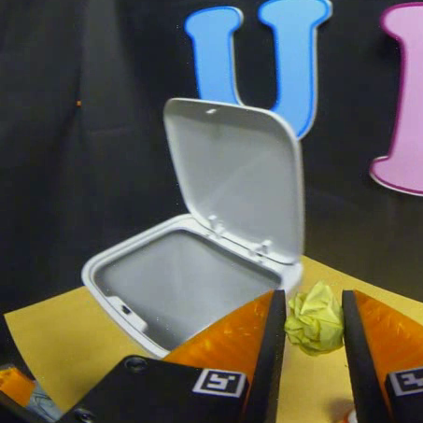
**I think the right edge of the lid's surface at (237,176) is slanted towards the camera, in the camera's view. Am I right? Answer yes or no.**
yes

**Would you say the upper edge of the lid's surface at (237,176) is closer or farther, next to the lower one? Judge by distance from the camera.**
closer

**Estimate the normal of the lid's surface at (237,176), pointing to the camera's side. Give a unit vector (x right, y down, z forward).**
x=-0.71, y=0.51, z=-0.48

